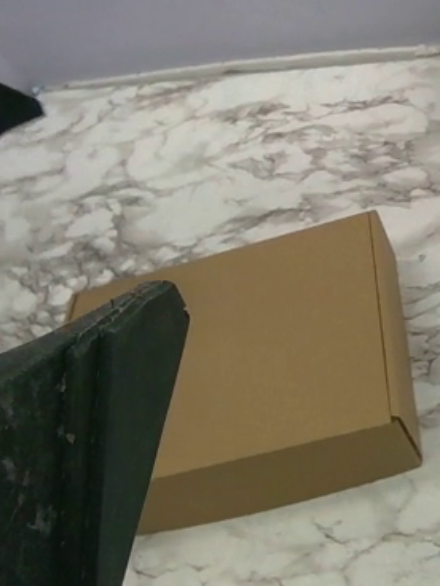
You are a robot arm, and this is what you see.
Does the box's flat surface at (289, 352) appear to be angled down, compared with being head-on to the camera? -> No.
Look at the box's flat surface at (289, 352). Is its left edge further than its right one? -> Yes.
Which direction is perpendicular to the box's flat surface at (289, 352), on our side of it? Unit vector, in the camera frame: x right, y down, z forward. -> x=-0.44, y=-0.59, z=-0.68
